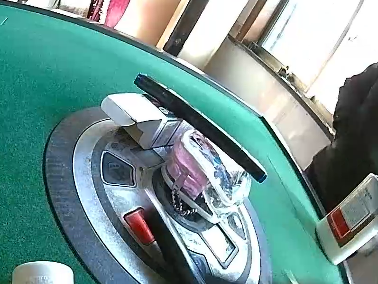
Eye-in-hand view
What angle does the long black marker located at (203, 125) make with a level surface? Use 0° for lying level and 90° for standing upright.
2 degrees
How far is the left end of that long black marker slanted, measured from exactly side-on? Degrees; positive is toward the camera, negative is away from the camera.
3
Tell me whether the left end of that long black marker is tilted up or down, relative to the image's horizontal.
up
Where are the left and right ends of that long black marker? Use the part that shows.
(135, 78) and (264, 178)
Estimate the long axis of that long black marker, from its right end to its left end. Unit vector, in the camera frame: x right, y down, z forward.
(-0.81, -0.59, -0.04)
